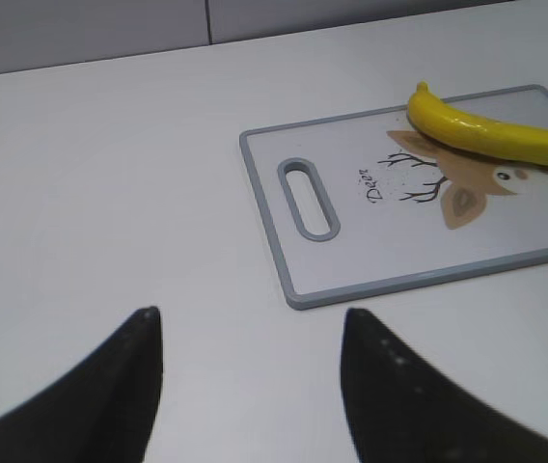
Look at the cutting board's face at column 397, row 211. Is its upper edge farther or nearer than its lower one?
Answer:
farther
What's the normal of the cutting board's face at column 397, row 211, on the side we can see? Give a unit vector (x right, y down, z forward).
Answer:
[0.01, -0.63, -0.78]
